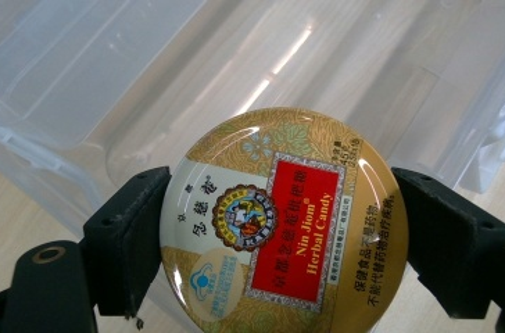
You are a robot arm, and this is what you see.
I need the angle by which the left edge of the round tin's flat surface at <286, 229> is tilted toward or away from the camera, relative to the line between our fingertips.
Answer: 1 deg away from the camera
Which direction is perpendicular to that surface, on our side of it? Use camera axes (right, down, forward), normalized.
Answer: [-0.01, -0.11, -0.99]
